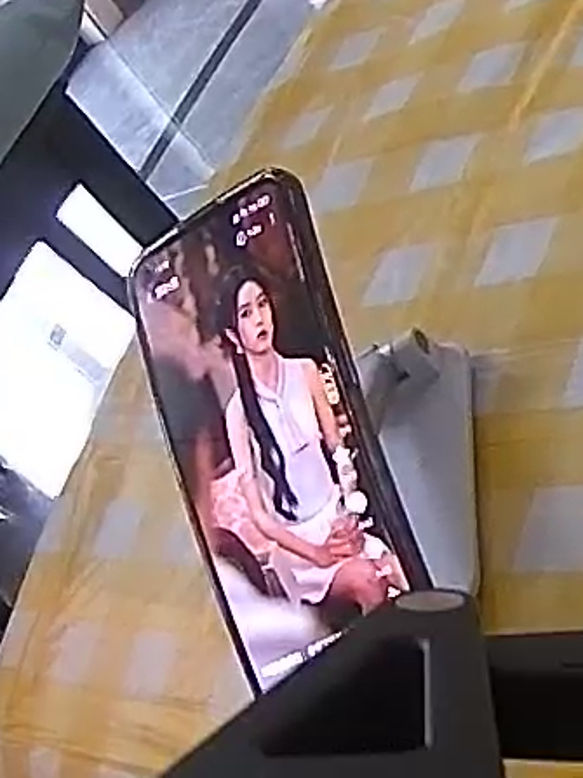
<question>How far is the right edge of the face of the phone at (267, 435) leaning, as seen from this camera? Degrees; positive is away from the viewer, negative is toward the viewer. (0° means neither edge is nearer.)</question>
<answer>-38</answer>
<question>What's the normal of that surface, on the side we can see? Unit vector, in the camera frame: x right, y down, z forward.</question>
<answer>x=-0.60, y=-0.03, z=-0.80</answer>
